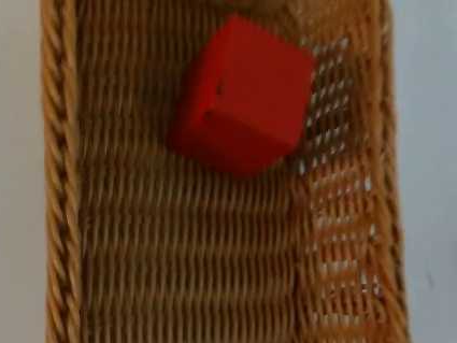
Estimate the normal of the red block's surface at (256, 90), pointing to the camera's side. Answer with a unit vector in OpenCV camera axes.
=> (0.47, -0.27, -0.84)
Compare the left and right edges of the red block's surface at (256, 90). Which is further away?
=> right
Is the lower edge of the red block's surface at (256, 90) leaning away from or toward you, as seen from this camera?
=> toward
